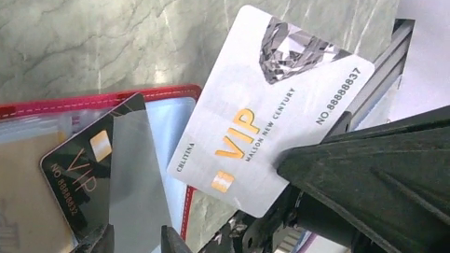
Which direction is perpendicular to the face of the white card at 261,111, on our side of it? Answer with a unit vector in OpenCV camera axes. (-0.22, 0.40, -0.89)
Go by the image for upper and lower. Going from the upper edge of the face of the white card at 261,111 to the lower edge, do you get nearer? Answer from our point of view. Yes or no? no
